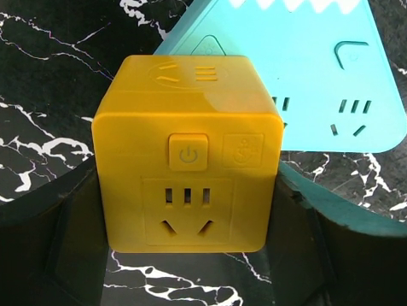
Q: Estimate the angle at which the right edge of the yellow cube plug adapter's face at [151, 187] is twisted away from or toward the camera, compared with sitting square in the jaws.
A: 2 degrees away.
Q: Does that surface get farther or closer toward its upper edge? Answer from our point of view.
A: Closer.
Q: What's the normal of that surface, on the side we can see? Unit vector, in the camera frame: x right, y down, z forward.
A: [0.06, 0.51, -0.85]
